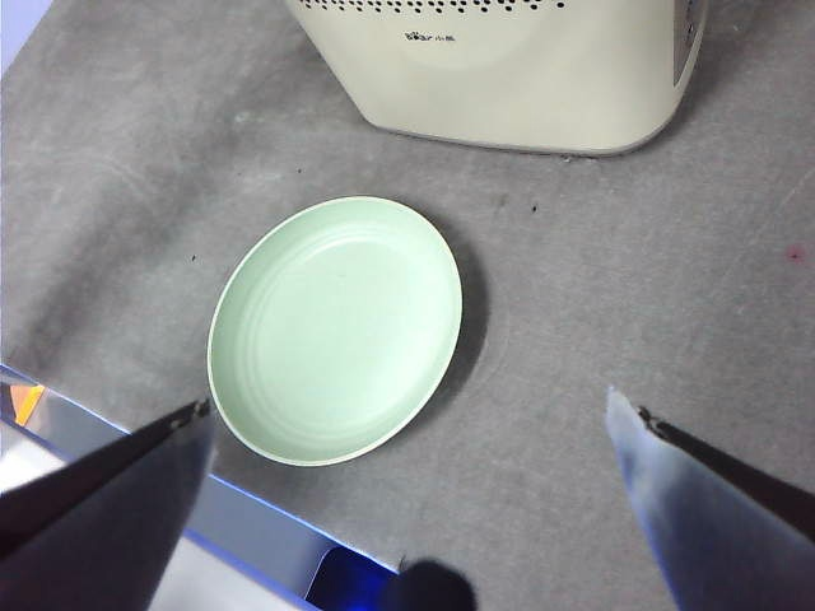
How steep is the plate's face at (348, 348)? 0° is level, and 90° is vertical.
1 deg
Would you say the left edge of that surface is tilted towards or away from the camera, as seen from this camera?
Away
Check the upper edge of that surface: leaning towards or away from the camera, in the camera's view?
Away
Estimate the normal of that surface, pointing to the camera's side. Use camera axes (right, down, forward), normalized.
x=-0.39, y=-0.35, z=-0.85
